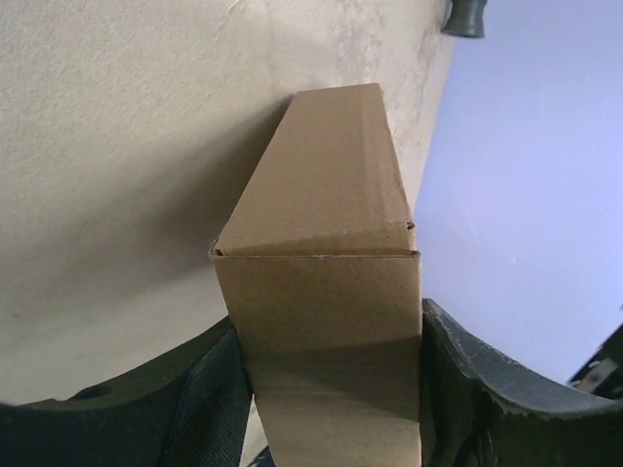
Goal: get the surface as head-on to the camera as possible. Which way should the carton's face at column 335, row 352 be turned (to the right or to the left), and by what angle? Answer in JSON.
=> {"turn": "right", "degrees": 4}
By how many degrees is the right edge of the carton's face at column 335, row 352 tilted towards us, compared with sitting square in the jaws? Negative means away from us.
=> 1
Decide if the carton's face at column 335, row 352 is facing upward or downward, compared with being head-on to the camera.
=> down
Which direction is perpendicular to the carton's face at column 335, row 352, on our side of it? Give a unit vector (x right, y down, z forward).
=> (-0.11, 0.49, -0.86)
